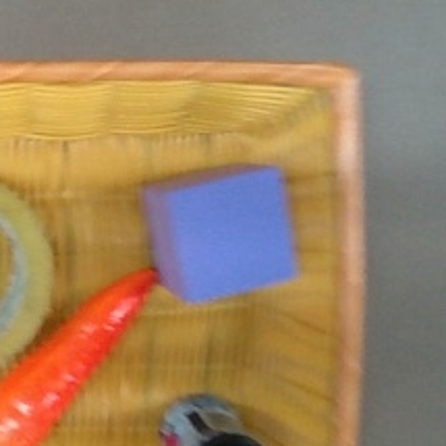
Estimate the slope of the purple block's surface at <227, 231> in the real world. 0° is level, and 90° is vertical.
1 degree.
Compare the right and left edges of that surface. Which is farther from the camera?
Right.
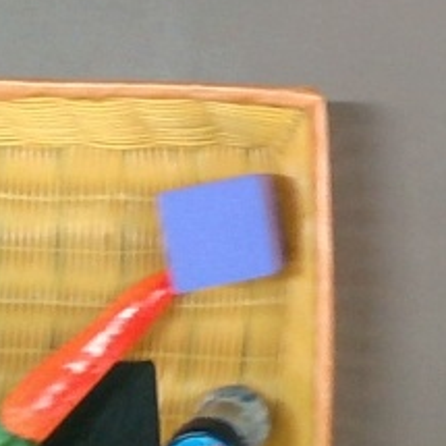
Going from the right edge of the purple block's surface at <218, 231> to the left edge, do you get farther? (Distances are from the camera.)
Yep.
